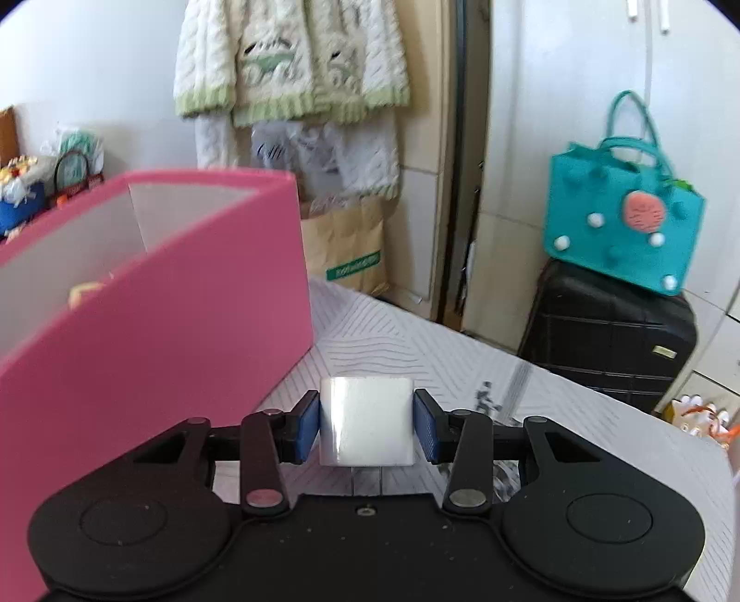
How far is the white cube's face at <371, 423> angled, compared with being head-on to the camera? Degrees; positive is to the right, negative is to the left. 0
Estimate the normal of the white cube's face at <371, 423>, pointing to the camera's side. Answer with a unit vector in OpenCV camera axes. [0.00, -0.35, -0.94]
